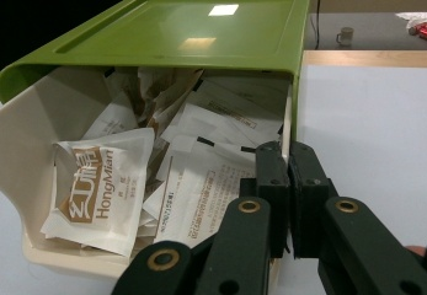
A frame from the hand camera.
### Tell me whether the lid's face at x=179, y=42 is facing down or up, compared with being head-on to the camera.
up

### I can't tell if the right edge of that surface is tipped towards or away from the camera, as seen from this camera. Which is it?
towards

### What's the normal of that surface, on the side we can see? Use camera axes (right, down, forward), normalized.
[-0.19, -0.74, -0.64]

